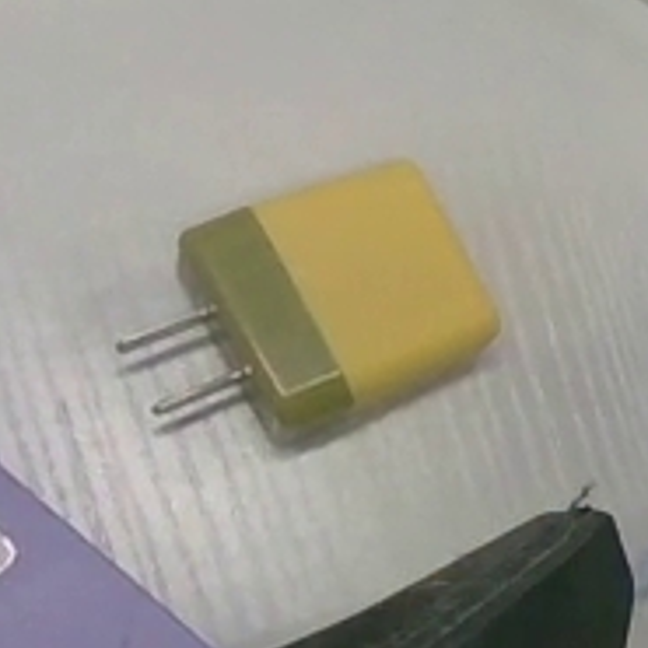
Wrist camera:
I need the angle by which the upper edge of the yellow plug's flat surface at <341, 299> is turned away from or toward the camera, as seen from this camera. 15° away
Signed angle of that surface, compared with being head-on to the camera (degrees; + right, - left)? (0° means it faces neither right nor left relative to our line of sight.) 7
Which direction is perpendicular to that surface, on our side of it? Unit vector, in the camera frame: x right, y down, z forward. (0.10, -0.24, -0.96)
